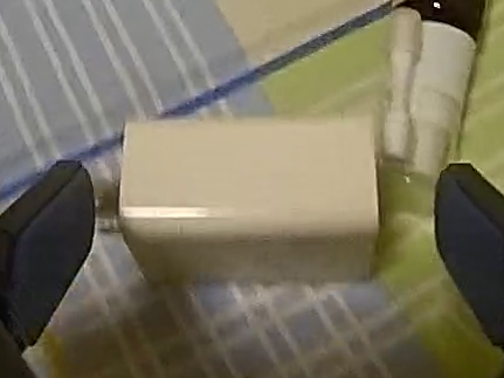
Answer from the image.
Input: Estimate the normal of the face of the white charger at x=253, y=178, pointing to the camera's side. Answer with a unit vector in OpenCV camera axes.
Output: [-0.08, -0.34, -0.94]
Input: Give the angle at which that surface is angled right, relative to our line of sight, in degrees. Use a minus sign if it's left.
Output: -5
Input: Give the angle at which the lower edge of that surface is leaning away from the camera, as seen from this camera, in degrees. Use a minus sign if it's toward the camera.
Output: -21
